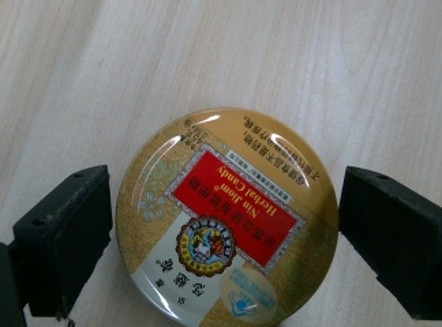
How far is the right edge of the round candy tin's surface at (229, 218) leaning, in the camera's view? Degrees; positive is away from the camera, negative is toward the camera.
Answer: 8
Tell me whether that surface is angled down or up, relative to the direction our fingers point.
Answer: Up.
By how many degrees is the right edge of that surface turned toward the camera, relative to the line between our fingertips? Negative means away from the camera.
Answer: -2
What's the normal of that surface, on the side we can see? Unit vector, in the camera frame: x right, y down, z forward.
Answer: [0.10, -0.11, -0.99]
